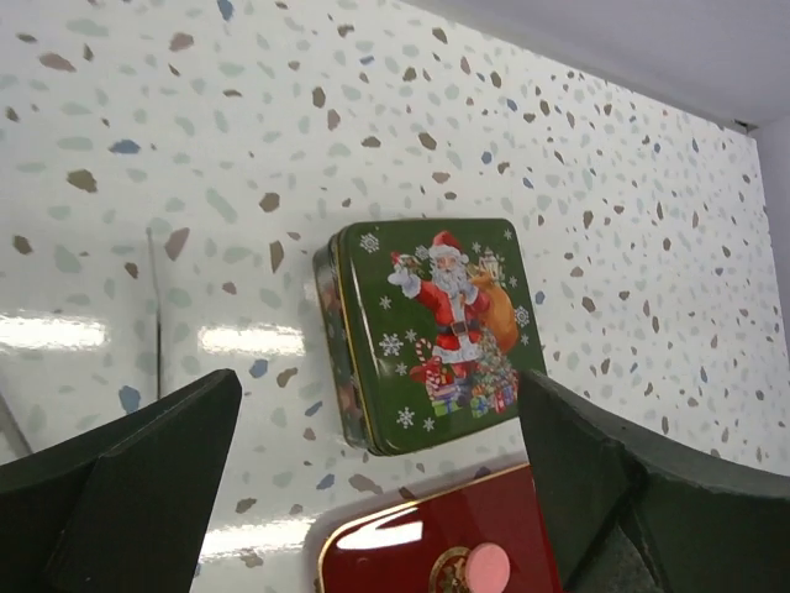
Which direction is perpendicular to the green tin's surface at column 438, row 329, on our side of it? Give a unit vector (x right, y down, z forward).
(0.47, -0.19, -0.87)
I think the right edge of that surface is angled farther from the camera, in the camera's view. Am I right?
yes
